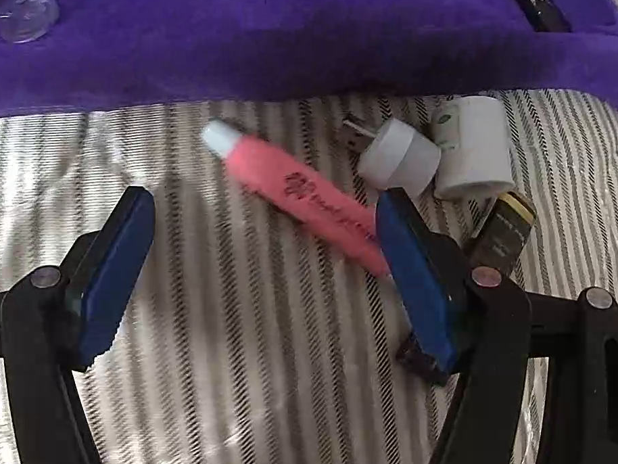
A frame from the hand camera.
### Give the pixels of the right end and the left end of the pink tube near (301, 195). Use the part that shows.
(396, 263) and (207, 124)

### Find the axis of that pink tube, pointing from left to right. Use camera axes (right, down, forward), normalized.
(0.80, 0.59, 0.12)

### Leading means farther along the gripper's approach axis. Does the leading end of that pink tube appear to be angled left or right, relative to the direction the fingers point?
left

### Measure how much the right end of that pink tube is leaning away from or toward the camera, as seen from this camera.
away from the camera by 3°

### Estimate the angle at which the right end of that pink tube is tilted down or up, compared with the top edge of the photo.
down by 36°

